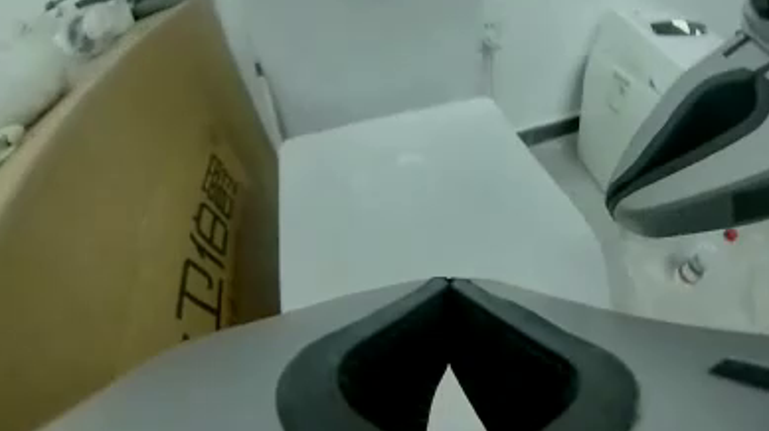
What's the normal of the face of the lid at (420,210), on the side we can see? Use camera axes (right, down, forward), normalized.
(-0.15, -0.49, -0.86)
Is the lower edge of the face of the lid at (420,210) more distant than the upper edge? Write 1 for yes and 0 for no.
0
